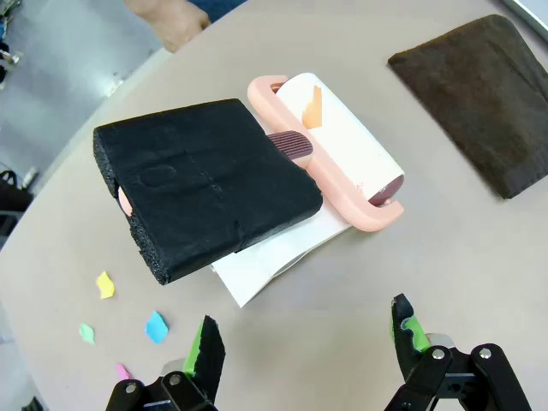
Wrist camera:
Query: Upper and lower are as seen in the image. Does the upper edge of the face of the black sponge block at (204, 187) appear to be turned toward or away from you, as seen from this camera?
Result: Away
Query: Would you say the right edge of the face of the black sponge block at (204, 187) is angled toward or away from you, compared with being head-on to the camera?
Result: Away
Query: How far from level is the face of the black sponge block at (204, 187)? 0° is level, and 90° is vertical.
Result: 39 degrees
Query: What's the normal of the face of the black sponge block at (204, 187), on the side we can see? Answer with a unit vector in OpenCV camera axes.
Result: (0.39, -0.49, -0.78)
